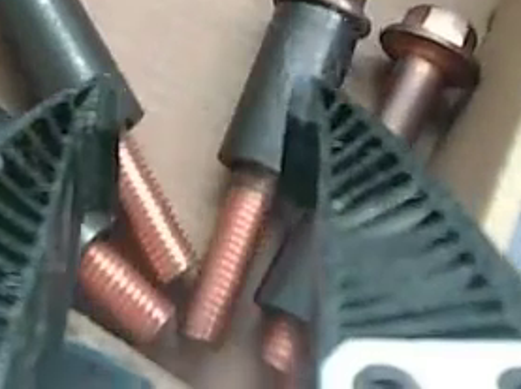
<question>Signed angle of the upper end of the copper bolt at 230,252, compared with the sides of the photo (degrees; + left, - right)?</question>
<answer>-18</answer>
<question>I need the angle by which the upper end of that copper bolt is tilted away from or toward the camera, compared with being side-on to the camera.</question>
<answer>Away from the camera by 4°.</answer>
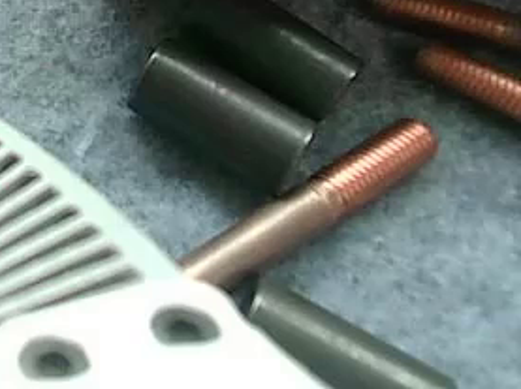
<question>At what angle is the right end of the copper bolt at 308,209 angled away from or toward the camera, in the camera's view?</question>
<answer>Away from the camera by 25°.</answer>
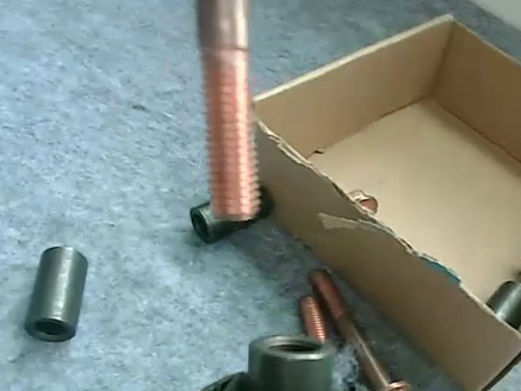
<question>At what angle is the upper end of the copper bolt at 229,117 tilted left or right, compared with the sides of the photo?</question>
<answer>Left by 5°.</answer>
